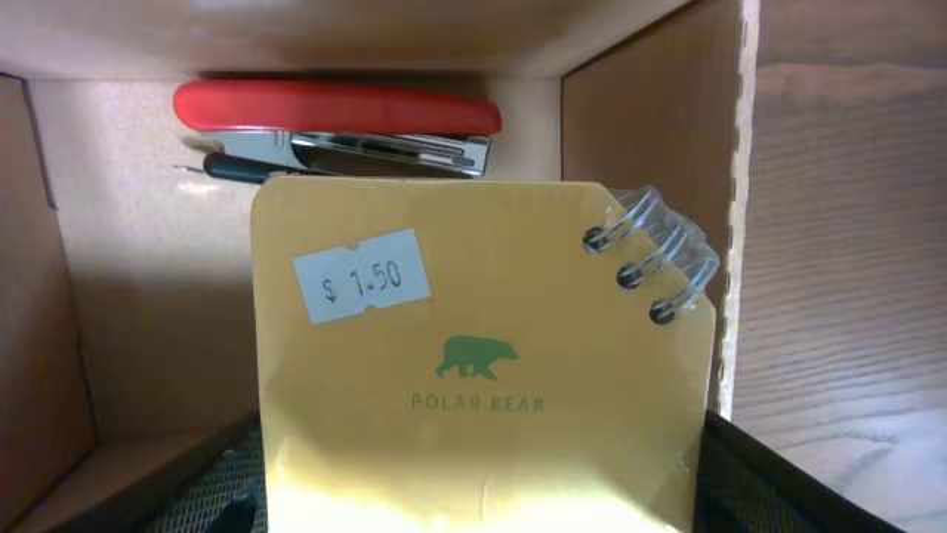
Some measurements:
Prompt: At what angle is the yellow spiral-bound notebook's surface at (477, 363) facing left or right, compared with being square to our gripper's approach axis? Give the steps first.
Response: Normal (right, down, forward): x=0.01, y=0.10, z=-0.99
Fingers: x=0.01, y=-0.44, z=0.90
Result: Right by 1°.

